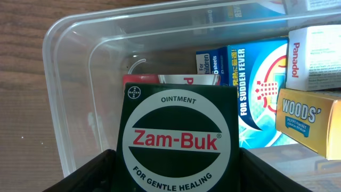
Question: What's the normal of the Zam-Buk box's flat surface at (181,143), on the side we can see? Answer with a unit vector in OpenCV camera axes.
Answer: x=-0.07, y=-0.27, z=-0.96

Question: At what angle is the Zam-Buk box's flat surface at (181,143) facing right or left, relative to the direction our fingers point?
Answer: 5° left

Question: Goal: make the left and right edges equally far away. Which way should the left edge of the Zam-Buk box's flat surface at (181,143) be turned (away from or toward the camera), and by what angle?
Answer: 0°

